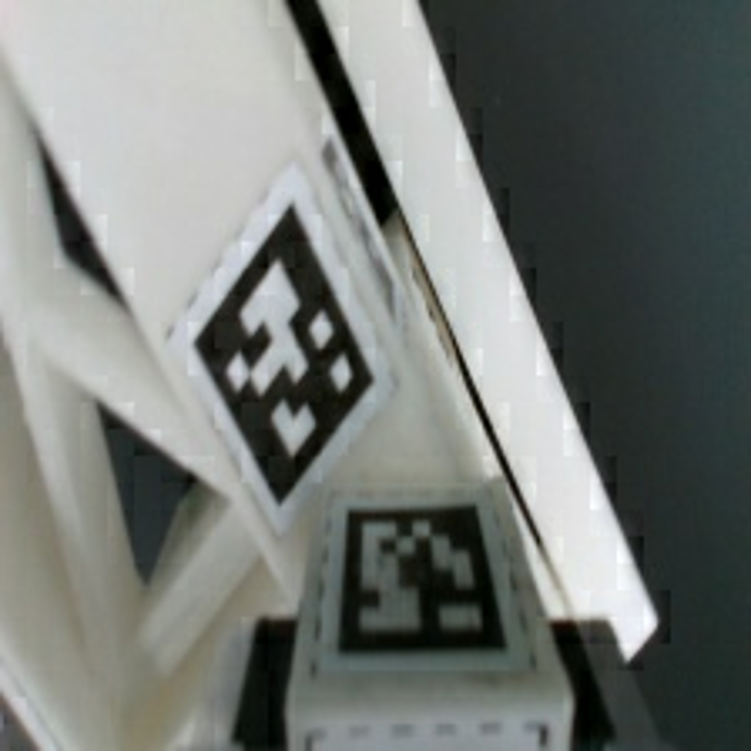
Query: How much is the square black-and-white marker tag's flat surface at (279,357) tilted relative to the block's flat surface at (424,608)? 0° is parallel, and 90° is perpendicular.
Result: 87 deg
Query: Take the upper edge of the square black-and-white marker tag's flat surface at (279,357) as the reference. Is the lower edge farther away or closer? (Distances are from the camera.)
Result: farther away
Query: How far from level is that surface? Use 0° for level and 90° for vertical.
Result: 1 deg
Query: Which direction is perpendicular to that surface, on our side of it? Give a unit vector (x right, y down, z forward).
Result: x=0.03, y=0.32, z=-0.95
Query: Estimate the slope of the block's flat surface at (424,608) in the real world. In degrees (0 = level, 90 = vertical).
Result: 88 deg
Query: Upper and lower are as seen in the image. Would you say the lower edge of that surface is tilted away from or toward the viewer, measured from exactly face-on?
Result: toward
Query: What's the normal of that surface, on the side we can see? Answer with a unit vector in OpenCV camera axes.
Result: x=0.01, y=-0.93, z=-0.37
